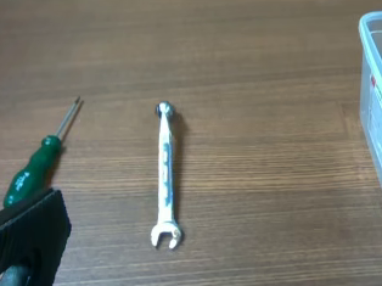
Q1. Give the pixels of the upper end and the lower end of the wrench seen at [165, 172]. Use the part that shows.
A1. [165, 101] and [165, 249]

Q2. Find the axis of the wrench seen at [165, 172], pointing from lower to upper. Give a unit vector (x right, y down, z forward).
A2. (-0.06, -0.80, 0.59)

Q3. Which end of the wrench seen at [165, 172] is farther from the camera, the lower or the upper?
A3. Upper.

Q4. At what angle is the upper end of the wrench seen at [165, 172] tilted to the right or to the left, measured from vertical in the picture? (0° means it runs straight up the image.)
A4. 0°.

